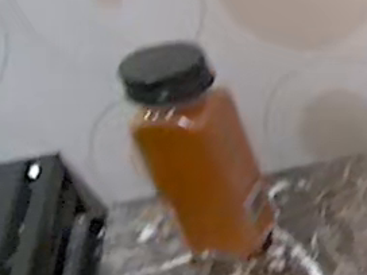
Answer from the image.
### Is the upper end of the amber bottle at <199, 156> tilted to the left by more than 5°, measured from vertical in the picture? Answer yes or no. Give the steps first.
Ends: upper <154, 44>; lower <242, 259>
Result: Yes

